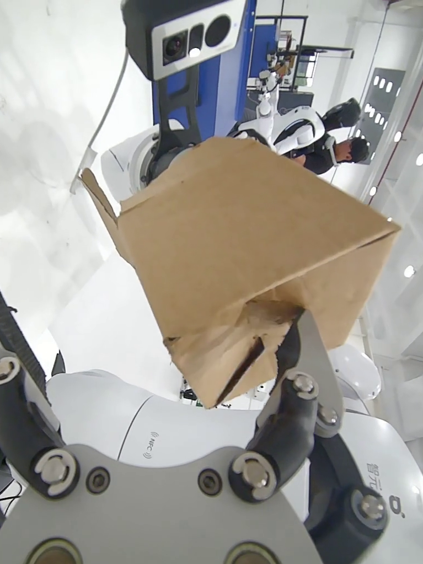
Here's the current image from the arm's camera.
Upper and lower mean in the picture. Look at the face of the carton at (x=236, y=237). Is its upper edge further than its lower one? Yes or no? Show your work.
Normal (right, down, forward): (-0.21, -0.56, -0.80)
Result: Yes.
